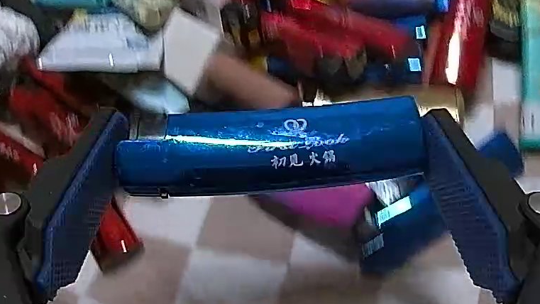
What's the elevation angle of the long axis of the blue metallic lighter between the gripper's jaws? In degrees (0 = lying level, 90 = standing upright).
10°
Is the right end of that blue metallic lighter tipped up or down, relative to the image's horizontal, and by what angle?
5° up
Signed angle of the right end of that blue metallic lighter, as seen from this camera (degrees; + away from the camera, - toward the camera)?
3
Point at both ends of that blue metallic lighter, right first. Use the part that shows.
<423, 132> and <115, 160>
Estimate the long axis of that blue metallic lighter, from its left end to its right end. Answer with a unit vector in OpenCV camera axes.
(0.99, -0.09, 0.05)
